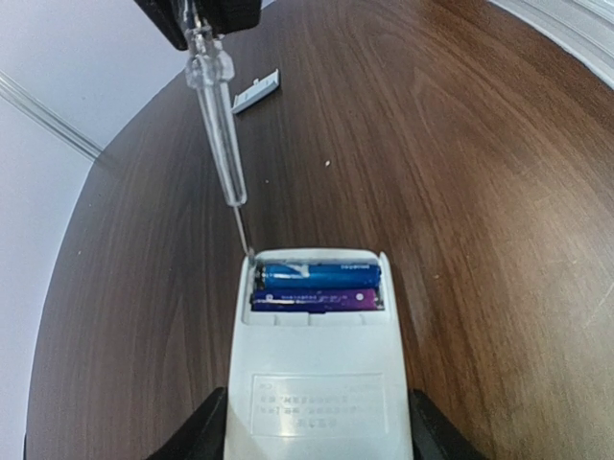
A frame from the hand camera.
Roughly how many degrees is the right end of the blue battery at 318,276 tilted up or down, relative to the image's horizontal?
0 degrees
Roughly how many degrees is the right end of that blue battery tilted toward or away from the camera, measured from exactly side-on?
1 degree toward the camera
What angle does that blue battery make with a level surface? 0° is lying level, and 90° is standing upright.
30 degrees
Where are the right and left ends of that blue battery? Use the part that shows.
380,276 and 256,275
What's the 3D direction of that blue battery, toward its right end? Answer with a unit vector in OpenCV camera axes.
(1.00, 0.00, -0.05)
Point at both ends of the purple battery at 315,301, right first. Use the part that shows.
379,300 and 251,300
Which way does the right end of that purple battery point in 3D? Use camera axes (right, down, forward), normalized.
(1.00, 0.01, -0.01)
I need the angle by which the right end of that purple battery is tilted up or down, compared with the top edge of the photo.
0 degrees
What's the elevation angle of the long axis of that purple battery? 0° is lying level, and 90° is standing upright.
32 degrees
